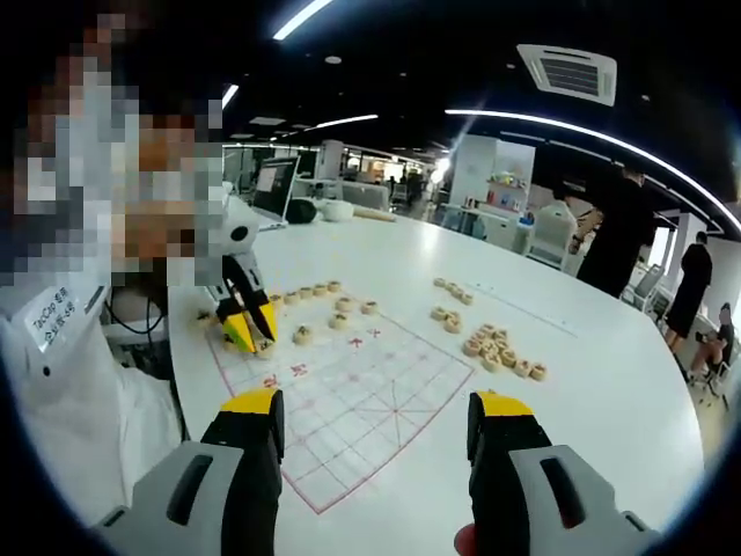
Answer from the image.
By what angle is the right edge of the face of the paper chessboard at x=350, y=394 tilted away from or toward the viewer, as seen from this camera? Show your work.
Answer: Normal (right, down, forward): (0.12, -0.91, -0.40)
Result: 5° away from the viewer
